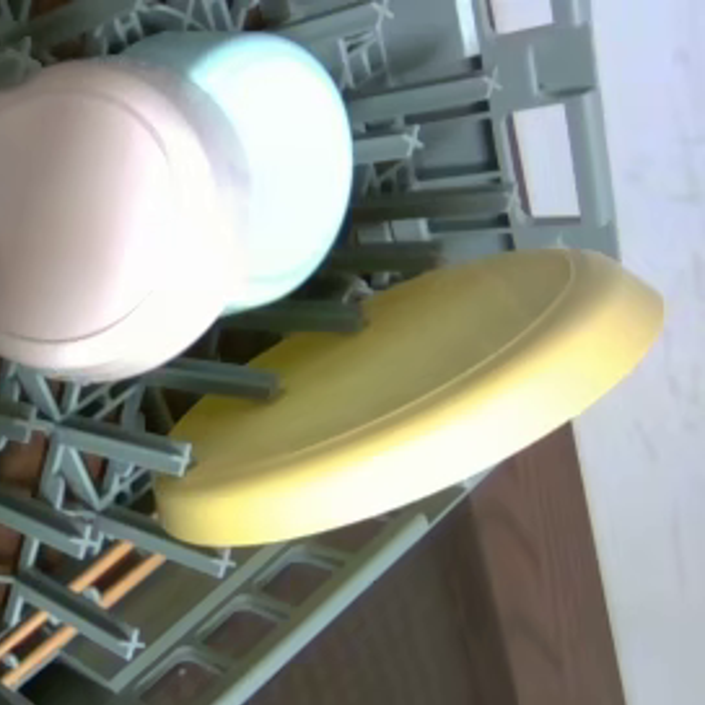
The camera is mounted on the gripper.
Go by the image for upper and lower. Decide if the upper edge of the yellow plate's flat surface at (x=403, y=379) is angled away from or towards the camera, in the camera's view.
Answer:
away from the camera
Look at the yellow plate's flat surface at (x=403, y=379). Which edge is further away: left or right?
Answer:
the left edge
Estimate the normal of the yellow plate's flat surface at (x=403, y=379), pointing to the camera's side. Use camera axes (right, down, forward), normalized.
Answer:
[-0.42, -0.82, -0.37]
